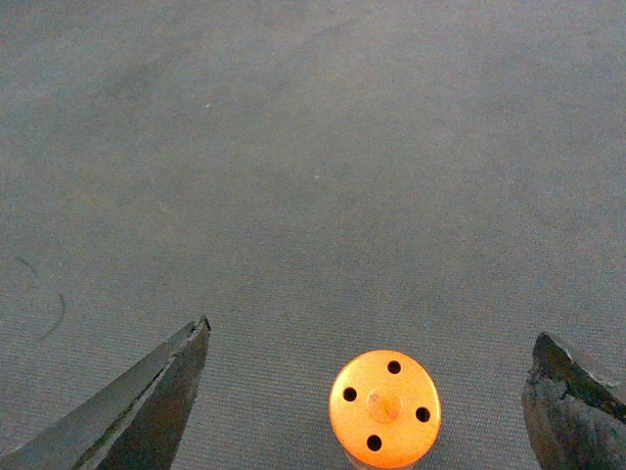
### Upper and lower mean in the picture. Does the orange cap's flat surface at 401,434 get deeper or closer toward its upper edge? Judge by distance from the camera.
Deeper.

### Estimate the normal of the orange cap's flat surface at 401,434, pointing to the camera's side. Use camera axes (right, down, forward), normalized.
[-0.11, -0.61, -0.79]

